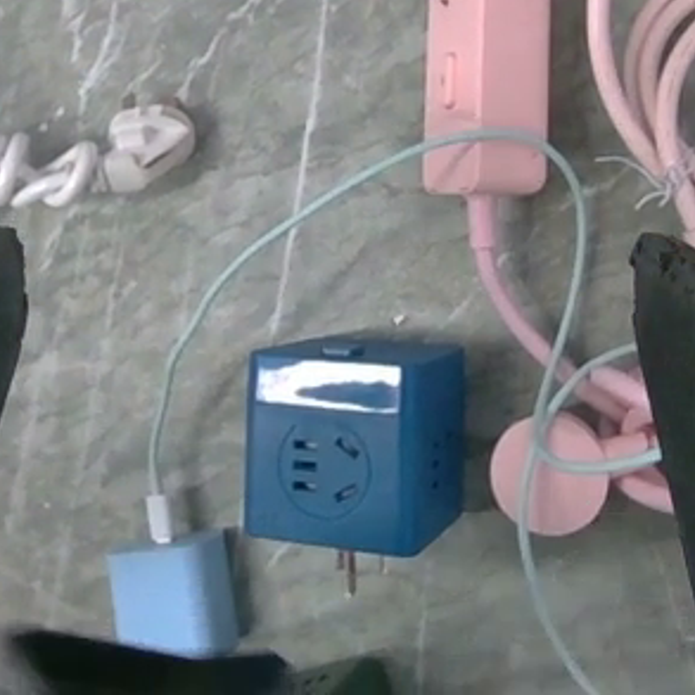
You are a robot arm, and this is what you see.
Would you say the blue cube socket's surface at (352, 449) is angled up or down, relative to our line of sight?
down
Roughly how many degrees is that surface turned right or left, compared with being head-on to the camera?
left by 22 degrees
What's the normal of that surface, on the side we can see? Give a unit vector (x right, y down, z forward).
(-0.38, 0.10, -0.92)
